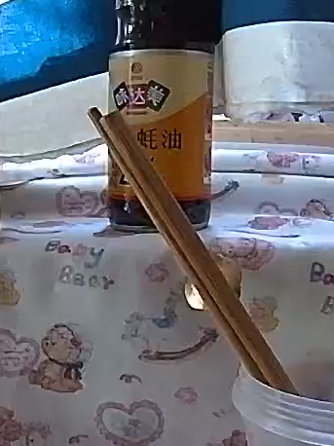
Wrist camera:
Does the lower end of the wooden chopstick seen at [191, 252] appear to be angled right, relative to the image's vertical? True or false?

true

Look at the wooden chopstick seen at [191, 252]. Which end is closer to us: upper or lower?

the upper end

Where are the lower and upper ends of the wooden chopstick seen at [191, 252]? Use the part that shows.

[285, 400] and [96, 105]

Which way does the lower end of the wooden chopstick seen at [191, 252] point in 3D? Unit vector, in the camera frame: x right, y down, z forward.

(0.54, 0.83, 0.14)

